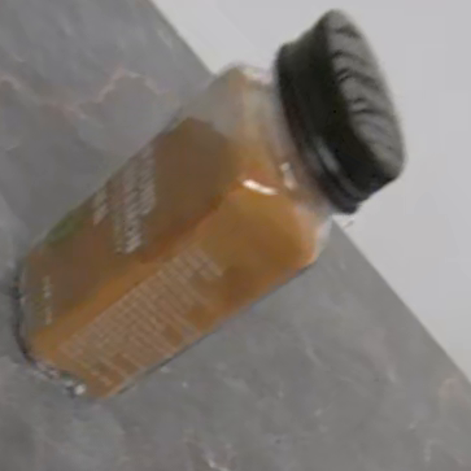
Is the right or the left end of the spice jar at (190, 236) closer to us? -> the right end
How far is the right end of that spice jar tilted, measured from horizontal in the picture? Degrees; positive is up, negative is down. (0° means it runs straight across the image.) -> 39
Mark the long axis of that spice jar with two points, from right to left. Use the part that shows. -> (383, 78) and (34, 363)
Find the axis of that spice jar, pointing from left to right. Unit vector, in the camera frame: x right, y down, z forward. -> [0.81, -0.52, -0.29]
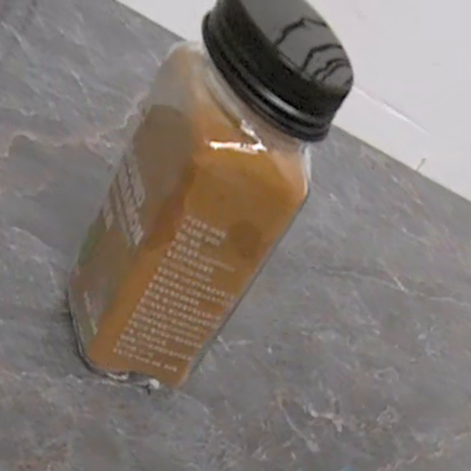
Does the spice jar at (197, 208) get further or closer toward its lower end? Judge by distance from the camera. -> further
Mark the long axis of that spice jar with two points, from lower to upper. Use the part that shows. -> (102, 374) and (311, 6)
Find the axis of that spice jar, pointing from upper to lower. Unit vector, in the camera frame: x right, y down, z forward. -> [-0.55, 0.73, 0.40]
